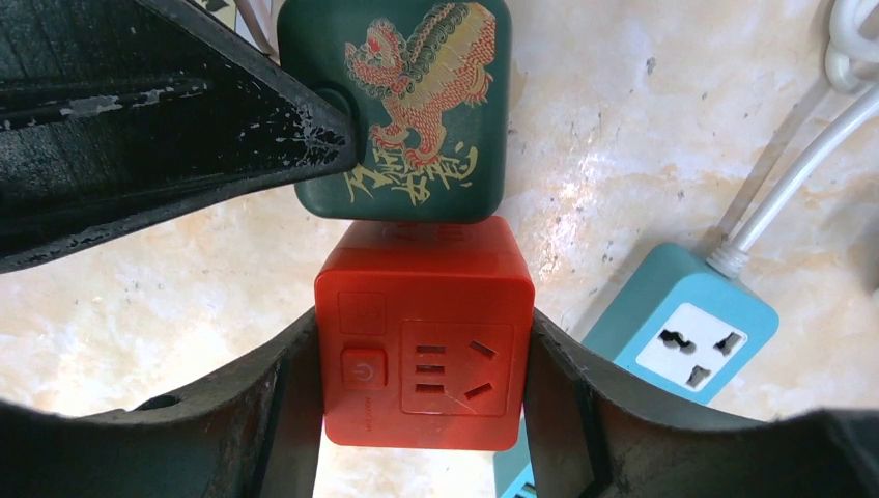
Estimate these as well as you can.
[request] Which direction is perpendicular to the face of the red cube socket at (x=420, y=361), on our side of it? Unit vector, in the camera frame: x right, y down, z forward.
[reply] [0.00, 0.32, -0.95]
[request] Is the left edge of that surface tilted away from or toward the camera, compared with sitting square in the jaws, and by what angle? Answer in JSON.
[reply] {"direction": "away", "degrees": 1}
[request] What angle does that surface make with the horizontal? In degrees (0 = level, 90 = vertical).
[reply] 5°.
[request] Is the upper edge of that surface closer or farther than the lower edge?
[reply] Closer.
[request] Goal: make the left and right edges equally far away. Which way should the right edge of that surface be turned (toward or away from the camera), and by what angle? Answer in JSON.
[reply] {"turn": "away", "degrees": 3}
